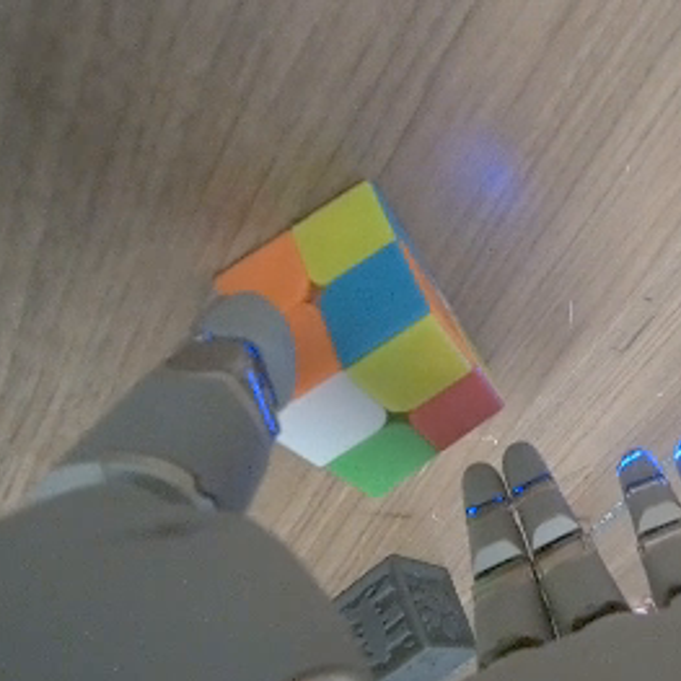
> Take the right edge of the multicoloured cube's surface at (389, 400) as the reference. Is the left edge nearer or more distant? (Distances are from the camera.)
Nearer
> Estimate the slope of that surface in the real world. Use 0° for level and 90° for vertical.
2 degrees
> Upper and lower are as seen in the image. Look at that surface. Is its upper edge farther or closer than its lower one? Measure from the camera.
Closer
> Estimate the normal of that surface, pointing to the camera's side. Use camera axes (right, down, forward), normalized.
[0.23, 0.64, -0.73]
